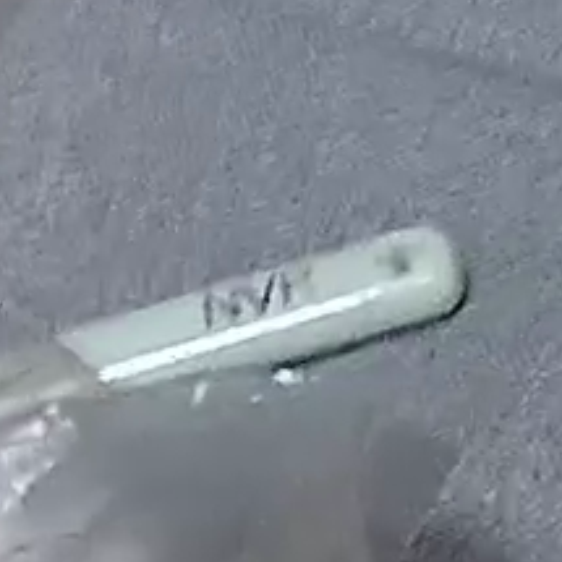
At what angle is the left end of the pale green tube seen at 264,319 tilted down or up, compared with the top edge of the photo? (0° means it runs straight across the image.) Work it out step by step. Ends: left 64,373; right 465,267
Result: Down by 15 degrees
